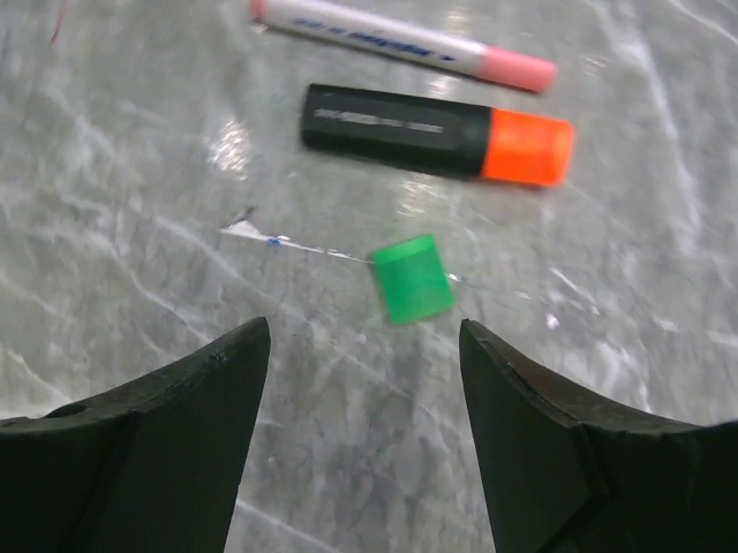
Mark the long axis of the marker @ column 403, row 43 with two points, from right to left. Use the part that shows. column 554, row 77 and column 248, row 10
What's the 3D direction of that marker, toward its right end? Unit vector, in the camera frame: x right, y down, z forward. (0.98, 0.18, 0.06)
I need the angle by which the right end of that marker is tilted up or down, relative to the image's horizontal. 12° down
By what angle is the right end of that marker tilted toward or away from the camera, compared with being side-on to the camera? 2° away from the camera
